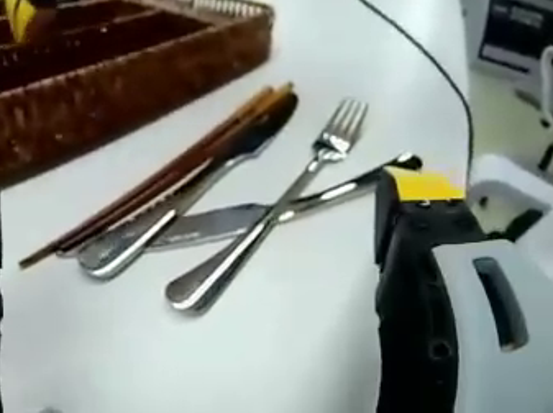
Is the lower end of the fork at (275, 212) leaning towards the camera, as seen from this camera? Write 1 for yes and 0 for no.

1

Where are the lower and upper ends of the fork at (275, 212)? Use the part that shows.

(174, 308) and (361, 101)

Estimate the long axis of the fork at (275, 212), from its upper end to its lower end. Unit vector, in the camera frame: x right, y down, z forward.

x=-0.49, y=0.56, z=-0.67

